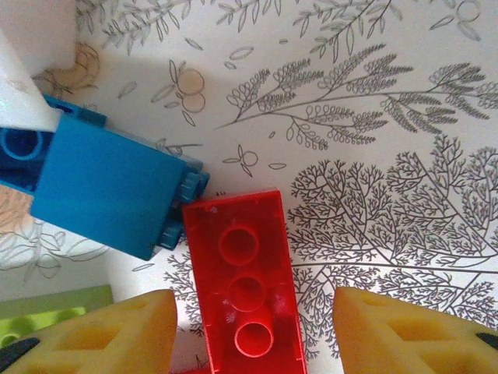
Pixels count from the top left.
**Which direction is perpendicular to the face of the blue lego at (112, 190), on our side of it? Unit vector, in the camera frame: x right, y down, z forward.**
x=-0.01, y=0.09, z=-1.00

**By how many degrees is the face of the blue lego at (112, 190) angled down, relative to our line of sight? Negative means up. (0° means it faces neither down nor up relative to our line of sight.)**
6

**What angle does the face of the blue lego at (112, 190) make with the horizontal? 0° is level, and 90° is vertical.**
0°

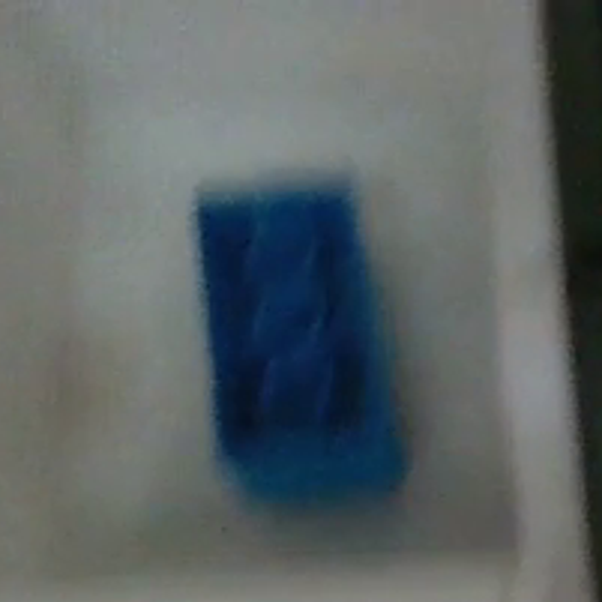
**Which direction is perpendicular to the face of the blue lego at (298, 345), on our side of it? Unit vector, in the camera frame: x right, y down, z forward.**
x=-0.25, y=-0.54, z=-0.81

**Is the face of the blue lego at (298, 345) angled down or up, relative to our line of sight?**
Up

